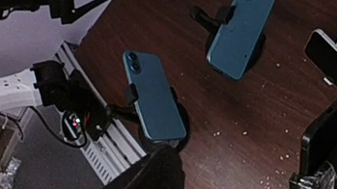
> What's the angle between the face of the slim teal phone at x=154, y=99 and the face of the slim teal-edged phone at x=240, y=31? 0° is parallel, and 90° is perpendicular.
44 degrees.
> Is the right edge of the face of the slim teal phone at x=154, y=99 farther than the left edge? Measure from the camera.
Yes.
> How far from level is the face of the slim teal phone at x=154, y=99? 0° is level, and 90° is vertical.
69 degrees.
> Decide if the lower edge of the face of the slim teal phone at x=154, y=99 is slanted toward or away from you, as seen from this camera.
Toward me.
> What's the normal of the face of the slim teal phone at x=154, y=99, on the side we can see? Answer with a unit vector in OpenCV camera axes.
(0.53, -0.47, -0.71)
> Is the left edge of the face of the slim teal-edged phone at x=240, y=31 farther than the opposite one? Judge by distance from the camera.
No.
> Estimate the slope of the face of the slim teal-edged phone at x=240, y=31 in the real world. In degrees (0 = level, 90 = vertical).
77 degrees.
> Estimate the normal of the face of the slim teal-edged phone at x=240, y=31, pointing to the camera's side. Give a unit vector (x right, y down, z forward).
(0.55, 0.28, -0.79)
